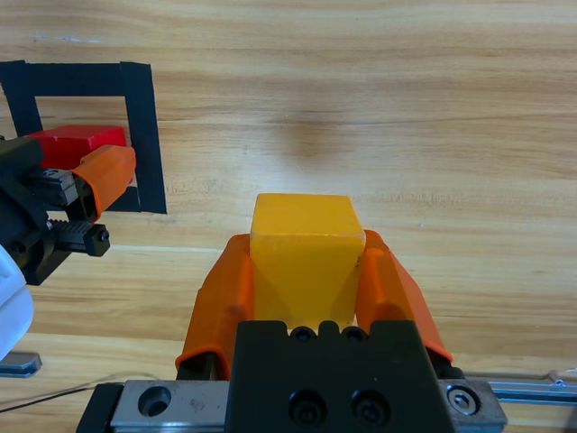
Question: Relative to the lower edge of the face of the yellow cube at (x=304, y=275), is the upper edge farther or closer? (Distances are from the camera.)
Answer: closer

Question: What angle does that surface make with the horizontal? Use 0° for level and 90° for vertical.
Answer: 6 degrees

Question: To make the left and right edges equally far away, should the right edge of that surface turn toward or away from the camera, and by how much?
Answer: turn it toward the camera by 4 degrees

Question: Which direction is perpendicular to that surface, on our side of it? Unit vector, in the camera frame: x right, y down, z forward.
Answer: (0.02, 0.44, -0.90)

